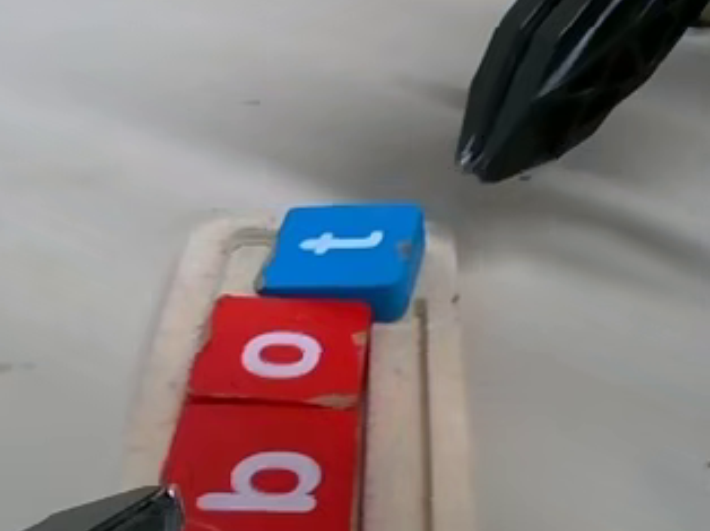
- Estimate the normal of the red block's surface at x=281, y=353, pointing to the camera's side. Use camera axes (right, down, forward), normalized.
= (0.00, -0.84, -0.55)
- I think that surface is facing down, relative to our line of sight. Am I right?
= nope
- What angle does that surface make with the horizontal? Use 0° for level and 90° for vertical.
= 1°
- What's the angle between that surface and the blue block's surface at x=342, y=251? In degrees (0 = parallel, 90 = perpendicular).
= 7°
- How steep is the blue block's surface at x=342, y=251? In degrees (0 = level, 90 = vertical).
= 7°
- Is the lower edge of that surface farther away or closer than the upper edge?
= closer
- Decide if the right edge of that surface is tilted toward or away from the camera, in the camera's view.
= toward
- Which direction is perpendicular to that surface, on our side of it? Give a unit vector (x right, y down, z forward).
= (-0.11, -0.81, -0.58)
